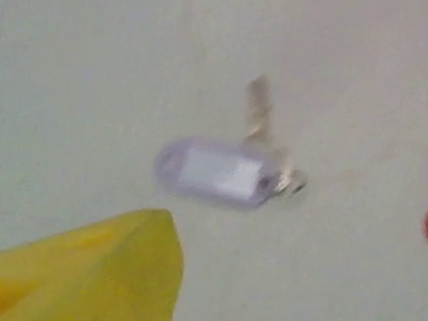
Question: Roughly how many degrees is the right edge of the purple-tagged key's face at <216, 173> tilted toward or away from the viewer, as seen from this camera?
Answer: Toward the viewer by 5°

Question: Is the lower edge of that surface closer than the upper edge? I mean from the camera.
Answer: Yes

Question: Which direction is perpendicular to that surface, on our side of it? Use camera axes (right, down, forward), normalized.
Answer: (-0.09, -0.32, -0.94)

